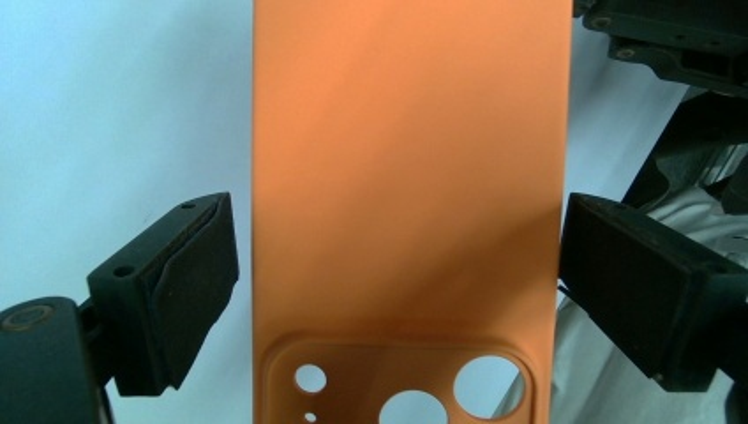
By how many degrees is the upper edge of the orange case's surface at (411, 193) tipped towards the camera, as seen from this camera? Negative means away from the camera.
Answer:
2
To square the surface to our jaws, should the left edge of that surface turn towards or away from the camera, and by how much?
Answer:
0 degrees
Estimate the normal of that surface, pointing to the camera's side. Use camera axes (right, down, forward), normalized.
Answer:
[0.00, 0.08, -1.00]
